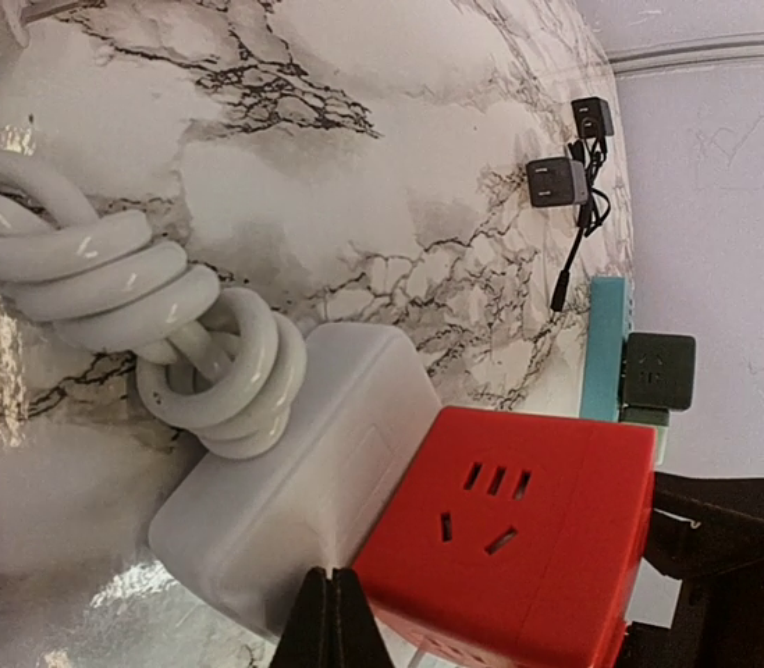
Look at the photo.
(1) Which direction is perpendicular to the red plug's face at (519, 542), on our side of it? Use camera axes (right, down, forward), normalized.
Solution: [-0.38, -0.74, -0.56]
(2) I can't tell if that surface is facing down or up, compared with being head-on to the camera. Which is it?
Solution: Up
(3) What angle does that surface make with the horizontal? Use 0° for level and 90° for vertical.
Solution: 88°
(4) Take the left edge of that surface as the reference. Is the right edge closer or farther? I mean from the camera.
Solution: Closer
